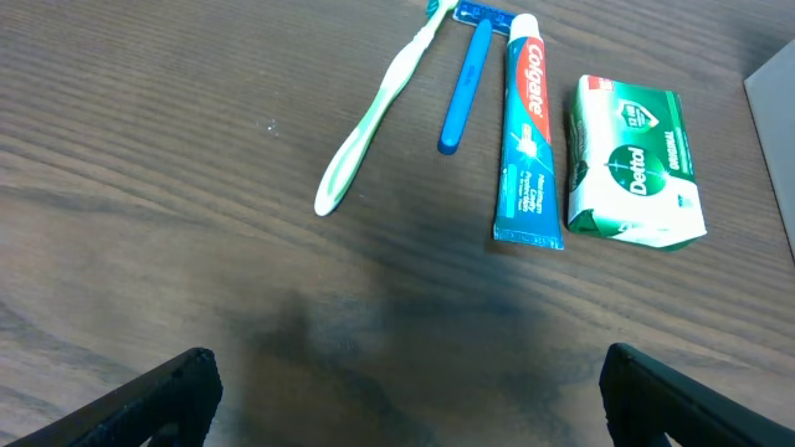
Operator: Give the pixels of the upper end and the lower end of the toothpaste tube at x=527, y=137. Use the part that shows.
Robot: x=526, y=13 and x=528, y=248
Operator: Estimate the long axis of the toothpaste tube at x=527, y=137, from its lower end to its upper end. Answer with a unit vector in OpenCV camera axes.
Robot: (0.11, -0.93, 0.36)
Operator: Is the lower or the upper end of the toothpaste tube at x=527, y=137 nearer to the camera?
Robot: lower
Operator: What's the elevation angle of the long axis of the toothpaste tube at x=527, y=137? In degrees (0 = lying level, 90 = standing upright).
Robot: 5 deg
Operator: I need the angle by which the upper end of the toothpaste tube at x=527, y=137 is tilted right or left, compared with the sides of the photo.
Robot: 1 deg left
